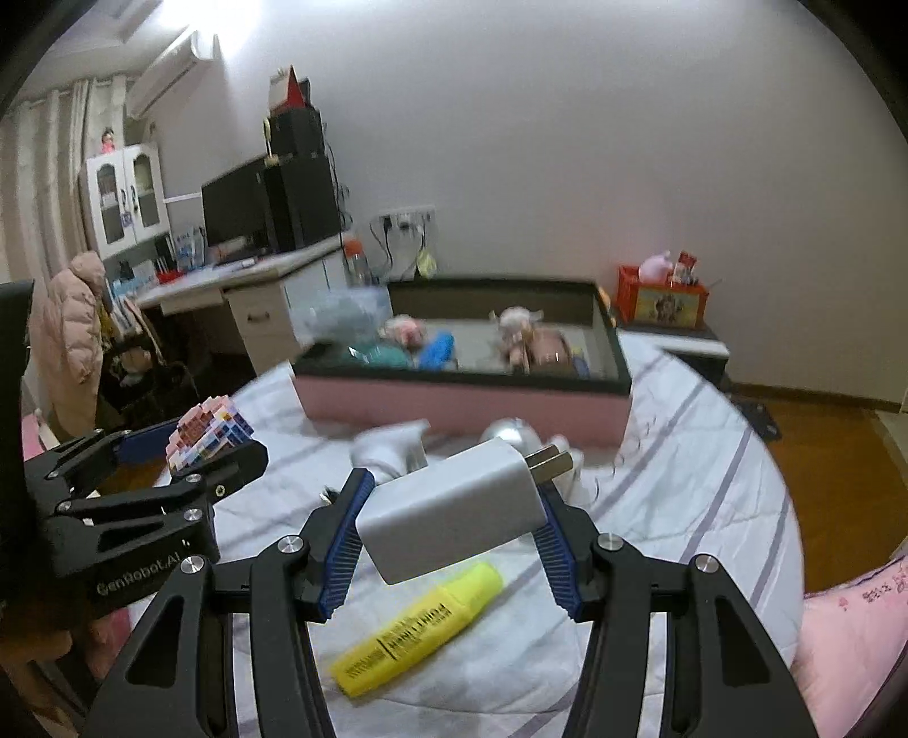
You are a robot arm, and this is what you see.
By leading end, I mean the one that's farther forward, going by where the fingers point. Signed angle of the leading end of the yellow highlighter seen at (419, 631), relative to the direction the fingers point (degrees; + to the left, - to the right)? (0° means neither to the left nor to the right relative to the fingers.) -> -51
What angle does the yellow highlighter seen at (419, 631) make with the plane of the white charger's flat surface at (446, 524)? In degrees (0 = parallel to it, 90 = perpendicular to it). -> 25 degrees
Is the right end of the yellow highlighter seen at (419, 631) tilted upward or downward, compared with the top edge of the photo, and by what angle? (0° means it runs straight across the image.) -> 36 degrees upward
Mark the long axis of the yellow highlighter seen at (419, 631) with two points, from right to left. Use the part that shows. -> (495, 569) and (338, 685)
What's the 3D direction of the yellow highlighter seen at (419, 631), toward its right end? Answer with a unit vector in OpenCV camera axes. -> [0.73, -0.39, 0.56]
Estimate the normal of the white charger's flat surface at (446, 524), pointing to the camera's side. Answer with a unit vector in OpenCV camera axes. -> [0.16, -0.03, -0.99]
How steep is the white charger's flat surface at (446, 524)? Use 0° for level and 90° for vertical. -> 59 degrees
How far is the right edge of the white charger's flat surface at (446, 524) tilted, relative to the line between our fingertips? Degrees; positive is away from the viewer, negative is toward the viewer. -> 8
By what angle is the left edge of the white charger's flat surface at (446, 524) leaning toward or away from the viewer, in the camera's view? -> 8 degrees toward the viewer
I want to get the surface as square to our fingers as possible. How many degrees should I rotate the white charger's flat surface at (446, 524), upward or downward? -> turn it 14 degrees downward
